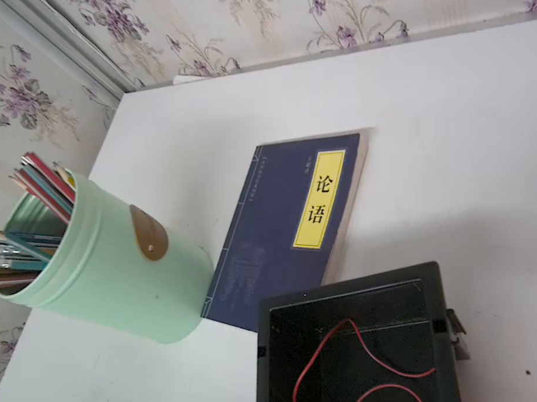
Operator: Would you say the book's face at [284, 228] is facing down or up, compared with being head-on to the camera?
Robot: Up
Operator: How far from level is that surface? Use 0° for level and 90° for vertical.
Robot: 3 degrees
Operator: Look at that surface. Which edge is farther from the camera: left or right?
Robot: Left
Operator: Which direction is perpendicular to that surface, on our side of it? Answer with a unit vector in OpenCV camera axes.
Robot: [-0.56, -0.46, -0.69]
